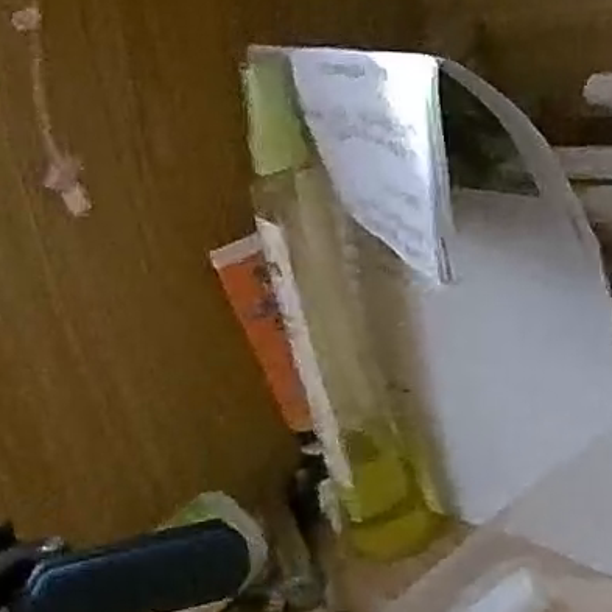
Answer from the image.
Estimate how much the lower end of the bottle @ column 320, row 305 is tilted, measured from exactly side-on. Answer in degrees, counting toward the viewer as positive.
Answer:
-16
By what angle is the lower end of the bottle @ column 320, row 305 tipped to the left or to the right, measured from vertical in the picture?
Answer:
15 deg right.
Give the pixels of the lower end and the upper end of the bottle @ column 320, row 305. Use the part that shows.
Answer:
column 401, row 557 and column 264, row 48
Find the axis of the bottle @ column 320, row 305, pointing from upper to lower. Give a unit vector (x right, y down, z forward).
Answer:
[0.29, 0.93, 0.25]
